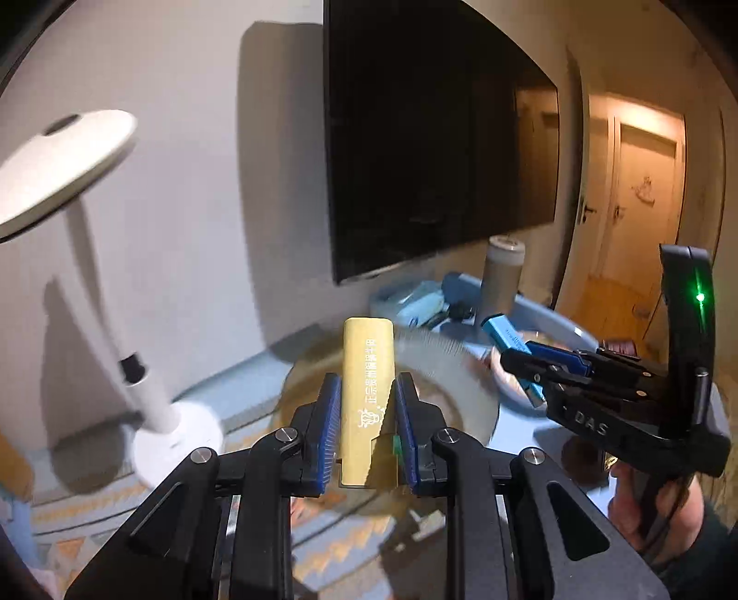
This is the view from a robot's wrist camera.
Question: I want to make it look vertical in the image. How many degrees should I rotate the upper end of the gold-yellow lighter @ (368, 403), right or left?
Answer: Turn it 1° left

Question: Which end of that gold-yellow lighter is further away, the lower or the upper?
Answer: Upper

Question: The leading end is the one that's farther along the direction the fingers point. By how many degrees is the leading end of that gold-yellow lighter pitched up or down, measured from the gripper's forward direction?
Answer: 42° up

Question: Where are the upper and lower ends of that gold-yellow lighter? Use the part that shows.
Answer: (369, 317) and (366, 489)

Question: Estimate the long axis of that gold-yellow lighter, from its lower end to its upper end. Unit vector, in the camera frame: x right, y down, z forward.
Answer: [0.01, -0.82, 0.57]

